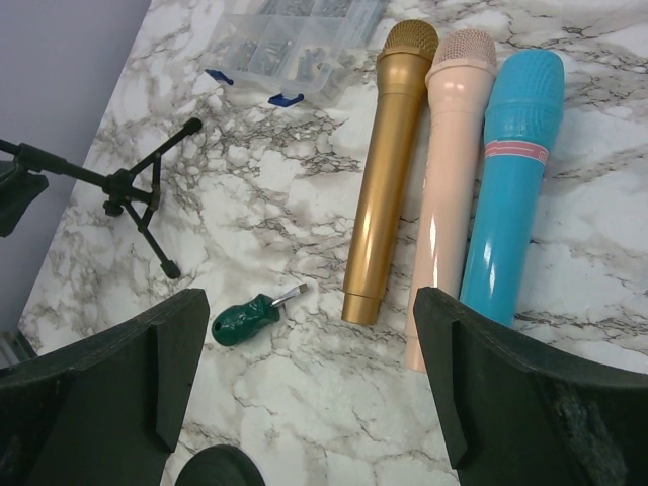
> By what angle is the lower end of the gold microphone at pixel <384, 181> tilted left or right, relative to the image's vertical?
11° left.
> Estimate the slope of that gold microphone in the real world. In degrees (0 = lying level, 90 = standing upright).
4°.
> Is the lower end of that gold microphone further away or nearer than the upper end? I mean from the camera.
Nearer.
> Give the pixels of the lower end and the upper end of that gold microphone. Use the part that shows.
<357, 323> and <415, 20>
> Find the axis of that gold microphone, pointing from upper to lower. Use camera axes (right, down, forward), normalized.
(-0.20, 0.98, -0.08)
